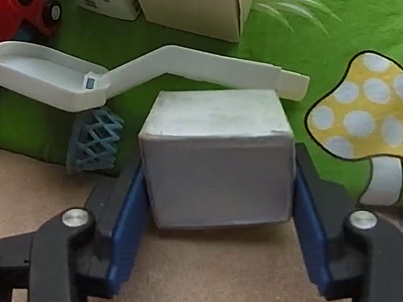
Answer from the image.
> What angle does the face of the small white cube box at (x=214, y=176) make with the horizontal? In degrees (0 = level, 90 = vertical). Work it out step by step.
Normal (right, down, forward): (-0.07, 0.41, -0.91)
Up: (-0.13, -0.28, -0.95)
Result: 41°
